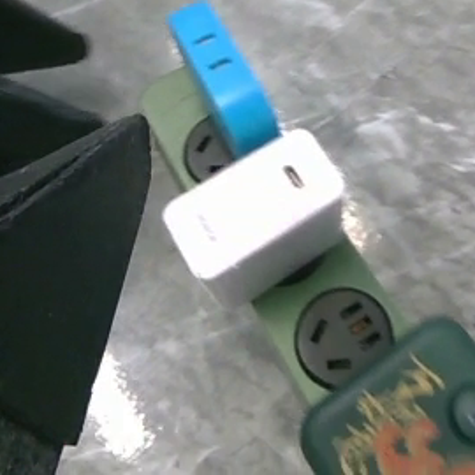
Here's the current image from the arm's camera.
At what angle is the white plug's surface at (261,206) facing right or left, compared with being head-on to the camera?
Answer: 0 degrees.
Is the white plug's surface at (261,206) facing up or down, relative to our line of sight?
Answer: Up.
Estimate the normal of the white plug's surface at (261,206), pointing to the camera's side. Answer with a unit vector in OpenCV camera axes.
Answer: (-0.03, -0.11, -0.99)
